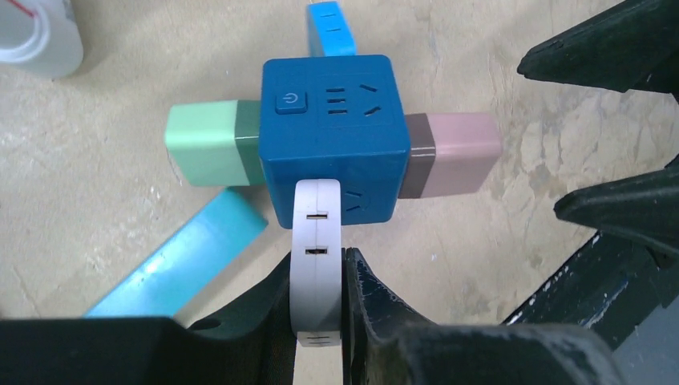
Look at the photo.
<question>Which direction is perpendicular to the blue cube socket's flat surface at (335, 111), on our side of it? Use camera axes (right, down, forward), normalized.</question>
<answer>[0.01, -0.48, -0.88]</answer>
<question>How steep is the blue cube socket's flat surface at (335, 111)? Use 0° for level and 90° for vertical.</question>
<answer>37 degrees.</answer>
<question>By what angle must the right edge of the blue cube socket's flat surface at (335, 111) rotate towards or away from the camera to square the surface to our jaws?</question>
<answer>Turn it 1 degree towards the camera.</answer>
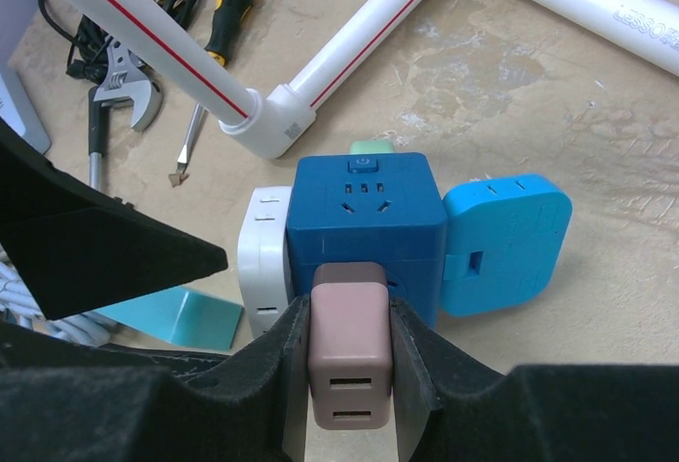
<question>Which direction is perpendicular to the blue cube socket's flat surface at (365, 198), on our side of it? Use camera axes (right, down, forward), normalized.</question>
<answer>[-0.06, -0.77, -0.64]</answer>
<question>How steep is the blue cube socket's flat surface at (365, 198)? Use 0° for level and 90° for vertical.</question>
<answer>36 degrees.</answer>
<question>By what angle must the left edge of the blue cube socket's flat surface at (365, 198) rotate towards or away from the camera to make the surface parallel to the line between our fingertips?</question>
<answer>Turn it 2 degrees towards the camera.</answer>
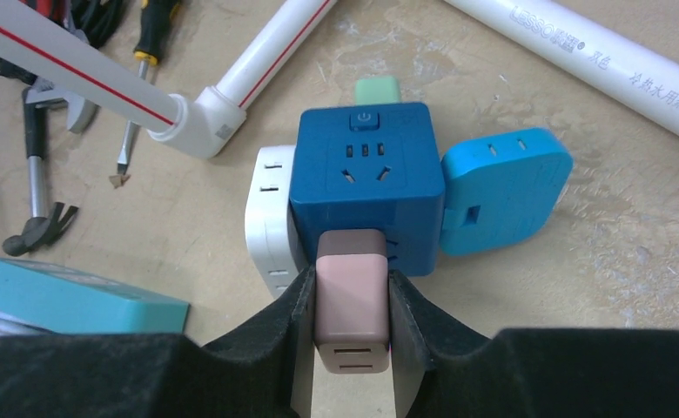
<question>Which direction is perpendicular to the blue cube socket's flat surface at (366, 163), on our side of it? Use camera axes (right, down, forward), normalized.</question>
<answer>[-0.12, -0.60, -0.79]</answer>
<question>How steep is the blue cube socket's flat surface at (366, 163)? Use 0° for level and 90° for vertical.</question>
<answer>26 degrees.</answer>
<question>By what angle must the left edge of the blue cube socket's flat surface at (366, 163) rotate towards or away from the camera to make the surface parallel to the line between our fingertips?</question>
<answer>Turn it 5 degrees towards the camera.</answer>
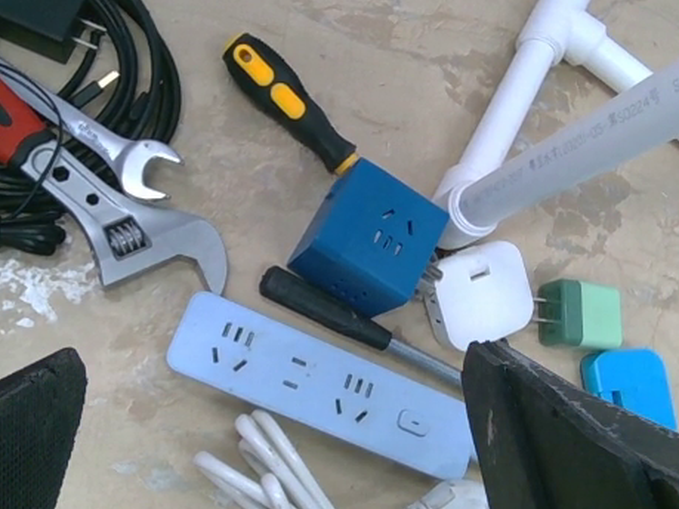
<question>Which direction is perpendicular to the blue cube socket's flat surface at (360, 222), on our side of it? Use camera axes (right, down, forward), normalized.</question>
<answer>[0.31, -0.22, -0.92]</answer>
